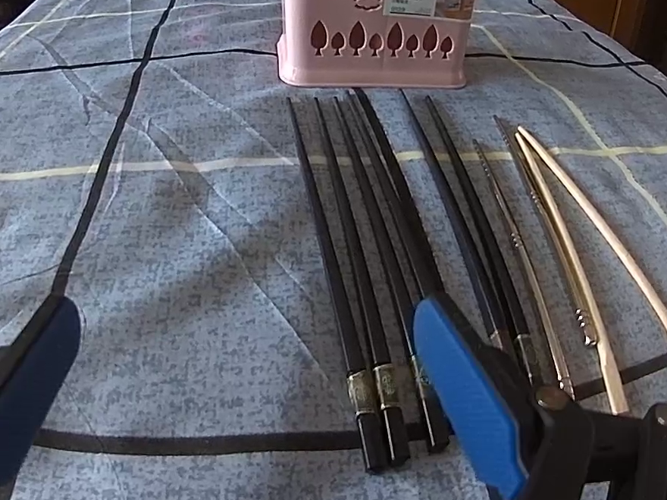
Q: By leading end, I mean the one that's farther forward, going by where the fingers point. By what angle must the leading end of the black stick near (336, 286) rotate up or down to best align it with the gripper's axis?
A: Turn it down by 21°
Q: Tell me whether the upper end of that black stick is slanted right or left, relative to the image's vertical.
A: Left
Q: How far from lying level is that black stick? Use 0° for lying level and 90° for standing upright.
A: 0°
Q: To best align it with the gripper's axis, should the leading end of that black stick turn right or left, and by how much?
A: Turn it right by 3°
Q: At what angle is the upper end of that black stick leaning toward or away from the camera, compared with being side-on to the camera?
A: Away from the camera by 45°
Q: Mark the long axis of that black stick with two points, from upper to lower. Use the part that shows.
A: (286, 99) and (378, 471)
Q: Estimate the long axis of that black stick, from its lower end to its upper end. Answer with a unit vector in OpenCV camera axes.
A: x=-0.20, y=-0.72, z=0.66
